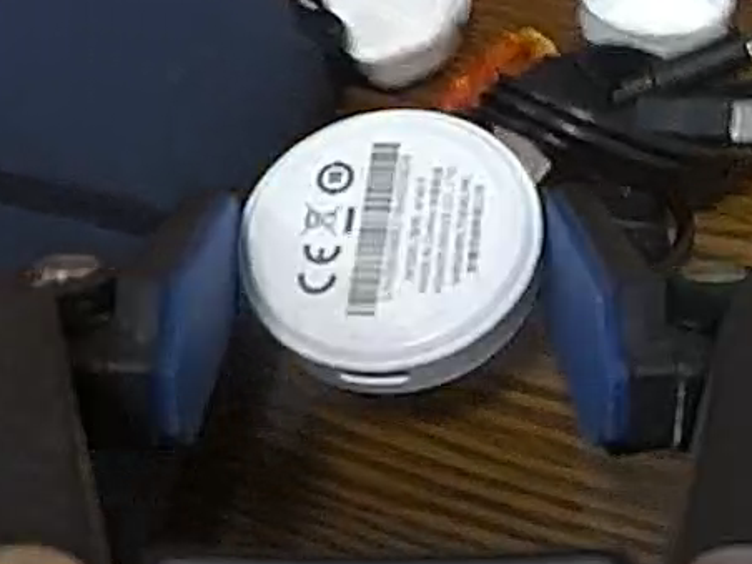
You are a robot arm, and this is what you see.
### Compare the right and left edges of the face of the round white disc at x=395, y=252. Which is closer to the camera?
Right.

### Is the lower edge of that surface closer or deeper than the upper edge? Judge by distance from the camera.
Closer.

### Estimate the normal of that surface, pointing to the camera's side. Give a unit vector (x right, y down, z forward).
[-0.13, -0.58, -0.81]

